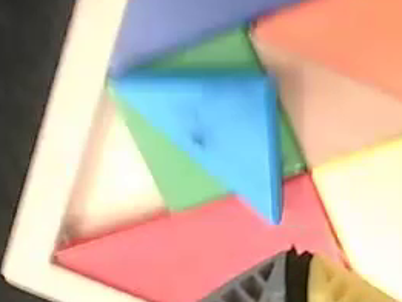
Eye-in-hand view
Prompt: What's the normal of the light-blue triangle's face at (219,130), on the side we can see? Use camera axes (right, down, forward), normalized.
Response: [-0.32, 0.31, -0.90]

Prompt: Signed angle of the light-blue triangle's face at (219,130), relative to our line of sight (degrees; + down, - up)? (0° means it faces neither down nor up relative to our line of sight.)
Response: 17

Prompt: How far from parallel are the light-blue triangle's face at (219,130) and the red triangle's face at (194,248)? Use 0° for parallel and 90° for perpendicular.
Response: 6 deg

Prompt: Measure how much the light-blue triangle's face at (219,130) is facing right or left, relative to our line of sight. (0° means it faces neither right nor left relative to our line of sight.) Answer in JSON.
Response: {"direction": "left", "degrees": 18}

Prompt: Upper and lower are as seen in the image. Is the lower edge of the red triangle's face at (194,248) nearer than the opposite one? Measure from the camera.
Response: no

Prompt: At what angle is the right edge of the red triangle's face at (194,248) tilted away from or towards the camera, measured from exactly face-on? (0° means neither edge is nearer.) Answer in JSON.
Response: {"direction": "towards", "degrees": 15}

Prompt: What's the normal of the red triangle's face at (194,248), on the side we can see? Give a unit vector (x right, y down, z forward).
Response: [-0.22, 0.31, -0.92]

